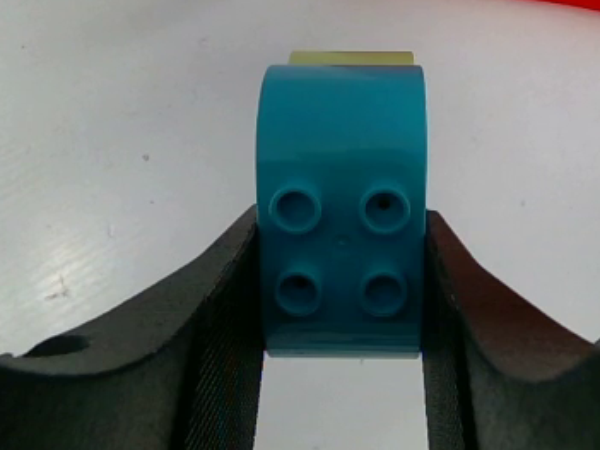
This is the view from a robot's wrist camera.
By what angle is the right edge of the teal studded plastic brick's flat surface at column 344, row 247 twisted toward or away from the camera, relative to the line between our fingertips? 1° away
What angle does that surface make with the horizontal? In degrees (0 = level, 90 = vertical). 28°
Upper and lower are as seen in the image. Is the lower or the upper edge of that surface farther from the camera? lower
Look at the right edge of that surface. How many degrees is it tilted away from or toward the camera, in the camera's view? 2° toward
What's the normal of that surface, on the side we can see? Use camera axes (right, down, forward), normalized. x=-0.10, y=0.33, z=-0.94
